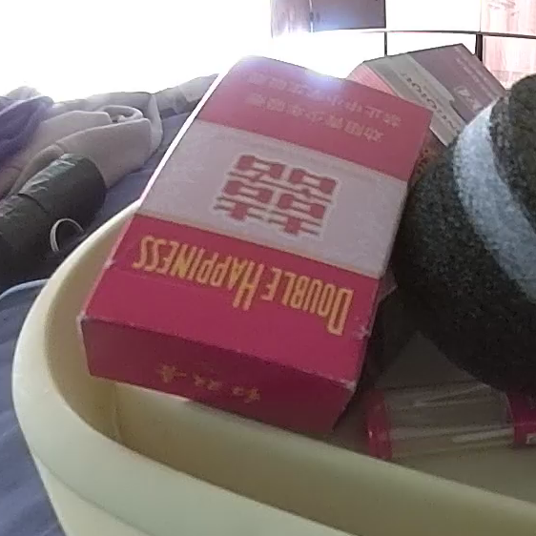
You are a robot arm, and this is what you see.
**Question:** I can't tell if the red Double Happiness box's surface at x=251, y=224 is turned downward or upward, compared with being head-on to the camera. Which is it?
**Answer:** upward

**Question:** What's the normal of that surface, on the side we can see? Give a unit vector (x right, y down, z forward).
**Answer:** x=0.16, y=-0.52, z=-0.84

